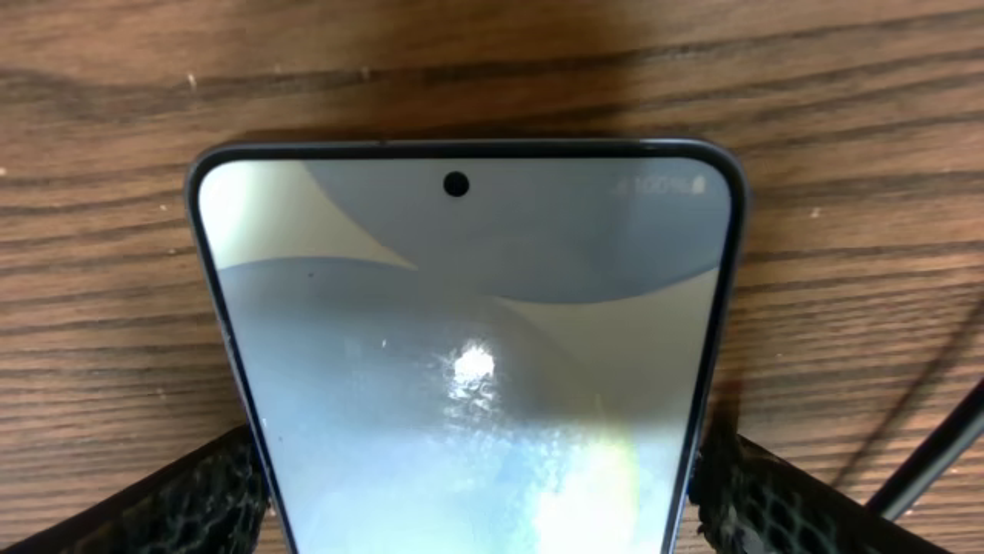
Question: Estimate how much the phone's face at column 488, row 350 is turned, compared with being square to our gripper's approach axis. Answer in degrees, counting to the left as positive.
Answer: 1

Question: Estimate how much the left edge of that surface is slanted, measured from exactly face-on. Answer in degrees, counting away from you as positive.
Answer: 2

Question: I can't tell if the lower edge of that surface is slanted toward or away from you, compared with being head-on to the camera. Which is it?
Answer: Away

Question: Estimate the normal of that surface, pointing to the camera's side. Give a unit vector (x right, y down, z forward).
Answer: [-0.03, 0.39, -0.92]

